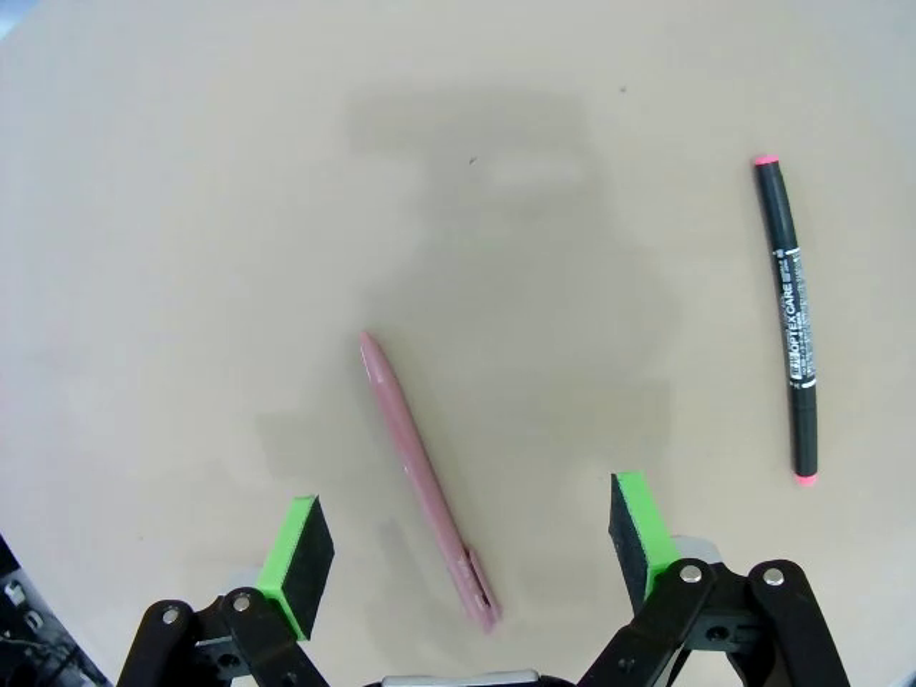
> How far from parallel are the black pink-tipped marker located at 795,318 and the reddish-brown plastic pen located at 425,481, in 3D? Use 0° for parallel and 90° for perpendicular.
1 degree
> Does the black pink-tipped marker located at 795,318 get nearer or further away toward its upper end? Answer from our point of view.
nearer
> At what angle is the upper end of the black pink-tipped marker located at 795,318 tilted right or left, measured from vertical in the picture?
left by 7 degrees
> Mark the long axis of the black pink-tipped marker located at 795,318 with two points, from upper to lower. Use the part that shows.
763,156 and 805,483
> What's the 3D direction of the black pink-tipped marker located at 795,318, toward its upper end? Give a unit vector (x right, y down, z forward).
x=-0.31, y=-0.92, z=-0.22
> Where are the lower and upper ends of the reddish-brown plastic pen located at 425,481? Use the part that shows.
490,629 and 364,331
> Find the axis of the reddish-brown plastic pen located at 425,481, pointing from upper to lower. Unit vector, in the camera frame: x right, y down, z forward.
x=0.32, y=0.92, z=0.22
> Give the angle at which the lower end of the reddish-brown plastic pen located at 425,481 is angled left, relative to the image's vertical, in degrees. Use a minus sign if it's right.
-23
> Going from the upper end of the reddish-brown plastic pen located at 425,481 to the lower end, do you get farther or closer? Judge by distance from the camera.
farther
